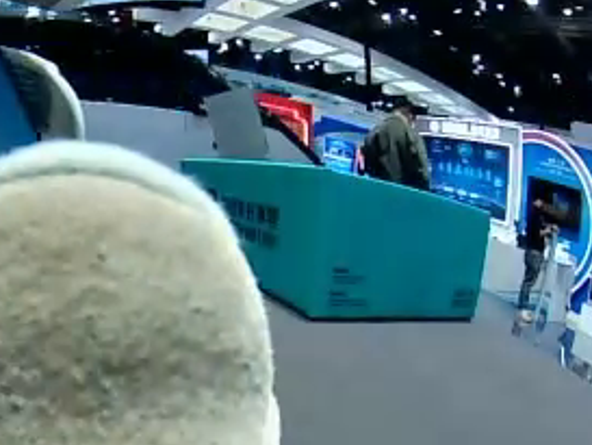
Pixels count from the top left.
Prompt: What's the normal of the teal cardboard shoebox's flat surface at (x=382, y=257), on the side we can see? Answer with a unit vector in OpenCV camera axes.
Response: [0.55, 0.17, -0.81]

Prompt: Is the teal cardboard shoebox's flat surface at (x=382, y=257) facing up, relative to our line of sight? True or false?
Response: false

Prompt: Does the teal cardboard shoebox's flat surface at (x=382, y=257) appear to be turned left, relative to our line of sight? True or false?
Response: false

